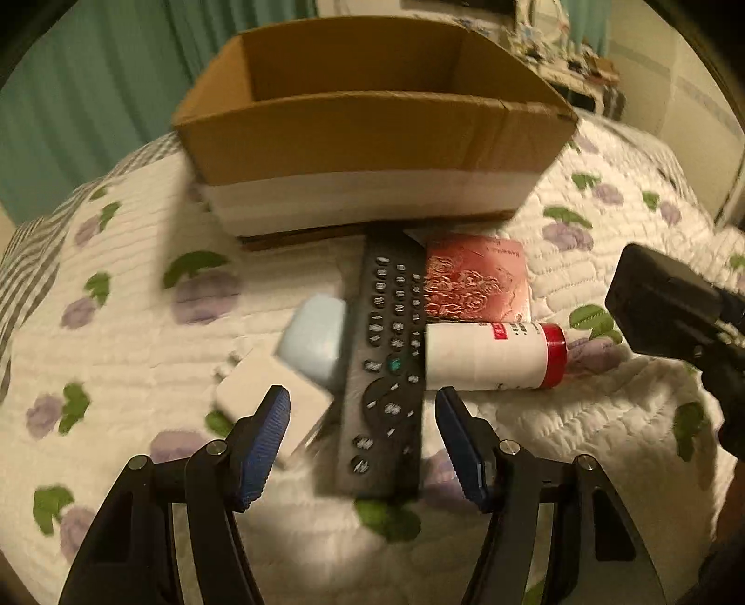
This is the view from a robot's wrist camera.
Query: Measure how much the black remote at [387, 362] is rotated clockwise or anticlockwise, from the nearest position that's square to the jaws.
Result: Clockwise by 7°
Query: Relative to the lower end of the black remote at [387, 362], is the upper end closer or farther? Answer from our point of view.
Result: Farther
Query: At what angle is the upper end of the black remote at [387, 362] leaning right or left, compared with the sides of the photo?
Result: Right by 3°
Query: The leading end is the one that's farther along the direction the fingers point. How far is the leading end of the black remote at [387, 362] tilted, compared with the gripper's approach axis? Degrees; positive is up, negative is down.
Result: 46
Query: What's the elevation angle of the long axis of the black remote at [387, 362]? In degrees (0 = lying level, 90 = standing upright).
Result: 2°
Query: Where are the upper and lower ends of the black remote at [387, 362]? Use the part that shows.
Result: [393, 225] and [377, 498]
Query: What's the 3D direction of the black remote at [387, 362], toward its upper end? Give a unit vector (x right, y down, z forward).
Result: x=0.07, y=-0.85, z=0.52
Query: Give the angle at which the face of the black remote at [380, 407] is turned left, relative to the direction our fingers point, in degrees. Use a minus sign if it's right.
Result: -6
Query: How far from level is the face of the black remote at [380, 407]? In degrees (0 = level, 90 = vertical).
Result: 10°
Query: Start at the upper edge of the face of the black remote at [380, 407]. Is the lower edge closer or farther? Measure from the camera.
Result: Closer
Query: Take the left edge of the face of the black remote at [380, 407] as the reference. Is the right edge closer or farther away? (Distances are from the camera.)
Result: Farther away
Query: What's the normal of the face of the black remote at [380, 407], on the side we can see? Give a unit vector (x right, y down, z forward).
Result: x=0.13, y=-0.49, z=-0.86
